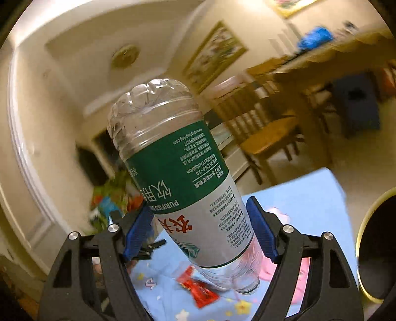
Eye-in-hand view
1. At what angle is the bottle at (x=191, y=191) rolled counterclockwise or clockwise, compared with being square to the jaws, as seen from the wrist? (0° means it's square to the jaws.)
27 degrees counterclockwise
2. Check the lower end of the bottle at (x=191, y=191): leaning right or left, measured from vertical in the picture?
right
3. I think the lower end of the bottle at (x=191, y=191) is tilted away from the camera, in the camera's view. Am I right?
yes
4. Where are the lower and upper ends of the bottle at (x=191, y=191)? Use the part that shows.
(x=253, y=290) and (x=138, y=85)
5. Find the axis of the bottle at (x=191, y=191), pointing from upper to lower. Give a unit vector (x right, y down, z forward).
(0.45, 0.88, 0.17)
